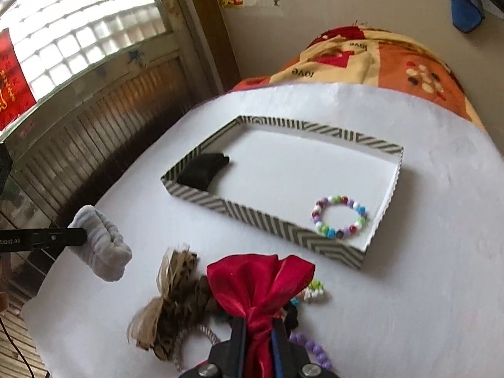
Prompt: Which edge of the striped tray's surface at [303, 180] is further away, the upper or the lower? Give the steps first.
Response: Normal (right, down, forward): (-0.22, -0.74, -0.63)
Result: the upper edge

